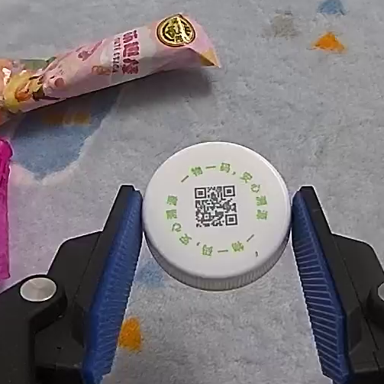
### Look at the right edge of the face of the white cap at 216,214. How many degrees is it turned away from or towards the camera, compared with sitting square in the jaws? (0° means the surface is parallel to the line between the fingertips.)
away by 1°

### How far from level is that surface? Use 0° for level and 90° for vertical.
10°

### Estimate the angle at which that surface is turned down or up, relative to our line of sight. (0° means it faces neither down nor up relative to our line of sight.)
up by 18°

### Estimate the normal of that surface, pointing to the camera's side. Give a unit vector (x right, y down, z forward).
(-0.02, -0.35, -0.94)

